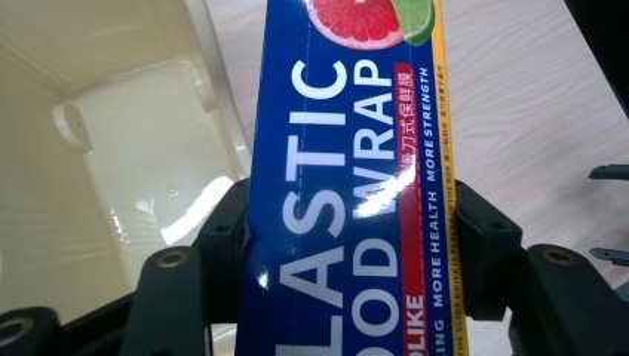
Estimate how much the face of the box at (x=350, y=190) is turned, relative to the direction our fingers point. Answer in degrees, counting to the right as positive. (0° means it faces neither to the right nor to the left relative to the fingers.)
2
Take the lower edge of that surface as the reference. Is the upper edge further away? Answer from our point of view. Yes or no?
yes
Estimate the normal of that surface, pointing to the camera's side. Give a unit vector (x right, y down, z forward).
(0.04, -0.26, -0.96)
